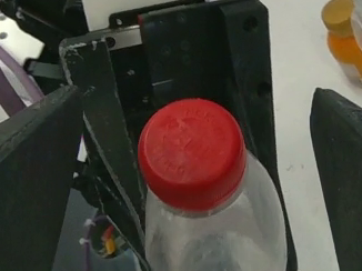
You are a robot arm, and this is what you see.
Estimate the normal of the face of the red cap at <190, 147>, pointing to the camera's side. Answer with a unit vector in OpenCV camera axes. (-0.13, -0.33, -0.93)
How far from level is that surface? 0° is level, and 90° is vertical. 29 deg
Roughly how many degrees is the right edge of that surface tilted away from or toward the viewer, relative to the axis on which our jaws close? Toward the viewer by 5 deg
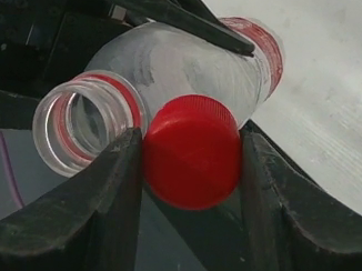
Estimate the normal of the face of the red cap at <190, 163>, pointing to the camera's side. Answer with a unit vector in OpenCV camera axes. (-0.05, 0.32, -0.95)
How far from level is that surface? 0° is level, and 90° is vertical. 42 deg
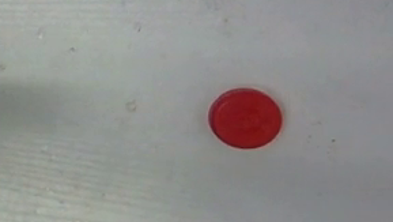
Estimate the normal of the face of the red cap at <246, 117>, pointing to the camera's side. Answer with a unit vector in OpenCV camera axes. (-0.08, 0.13, -0.99)
